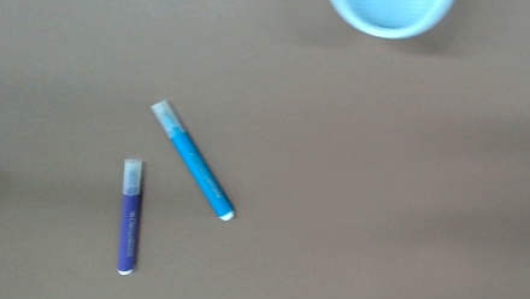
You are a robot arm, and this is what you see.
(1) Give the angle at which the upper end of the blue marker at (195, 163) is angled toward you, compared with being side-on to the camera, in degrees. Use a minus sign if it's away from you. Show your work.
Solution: Ends: upper (157, 103); lower (230, 219)
Axis, lower to upper (right, down, forward): (-0.48, -0.87, -0.08)
Result: 2
